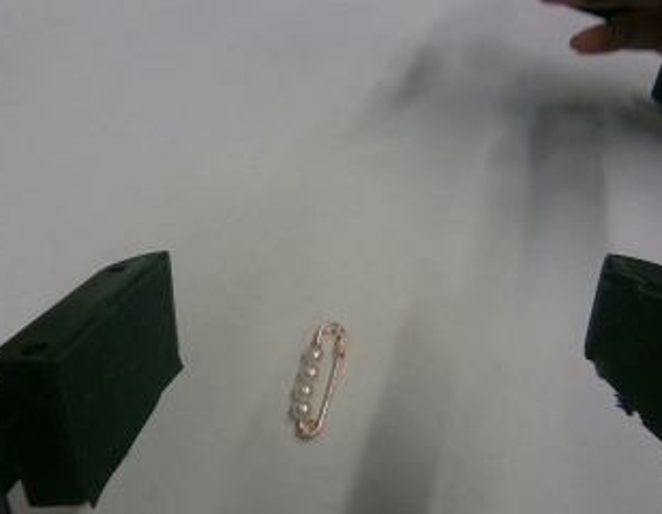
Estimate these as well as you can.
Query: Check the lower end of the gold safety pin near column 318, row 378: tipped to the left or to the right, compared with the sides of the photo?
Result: To the left.
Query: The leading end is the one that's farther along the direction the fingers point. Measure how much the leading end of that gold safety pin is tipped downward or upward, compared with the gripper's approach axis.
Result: 29 degrees upward.
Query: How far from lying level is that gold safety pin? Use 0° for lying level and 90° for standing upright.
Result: 1 degree.
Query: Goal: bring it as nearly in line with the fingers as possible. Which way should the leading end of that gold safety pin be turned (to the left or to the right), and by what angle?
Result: Turn it 13 degrees to the left.
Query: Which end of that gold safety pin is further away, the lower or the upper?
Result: The upper end.
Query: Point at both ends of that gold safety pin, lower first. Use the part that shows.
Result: column 302, row 437 and column 332, row 322
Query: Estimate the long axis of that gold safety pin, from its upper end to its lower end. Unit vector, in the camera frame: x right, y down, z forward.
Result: x=-0.21, y=0.73, z=-0.65
